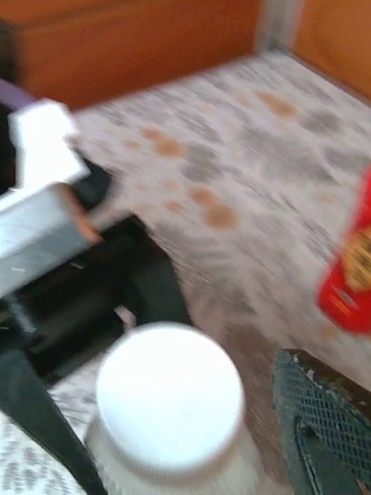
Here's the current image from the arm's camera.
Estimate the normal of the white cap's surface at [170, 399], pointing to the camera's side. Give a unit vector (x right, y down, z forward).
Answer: x=0.02, y=-0.60, z=-0.80
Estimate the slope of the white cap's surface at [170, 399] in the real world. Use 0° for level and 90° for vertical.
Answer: 4 deg
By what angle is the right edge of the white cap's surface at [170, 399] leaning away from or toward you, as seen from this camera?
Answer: 0 deg
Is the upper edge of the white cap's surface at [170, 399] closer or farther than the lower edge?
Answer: Farther
